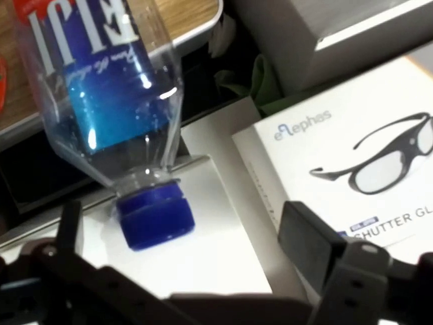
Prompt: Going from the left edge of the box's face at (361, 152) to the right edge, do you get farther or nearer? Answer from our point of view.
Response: farther

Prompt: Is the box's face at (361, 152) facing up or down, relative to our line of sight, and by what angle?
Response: 2 deg up

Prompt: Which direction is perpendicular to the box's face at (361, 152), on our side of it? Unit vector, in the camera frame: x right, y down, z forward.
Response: (0.15, -0.02, -0.99)

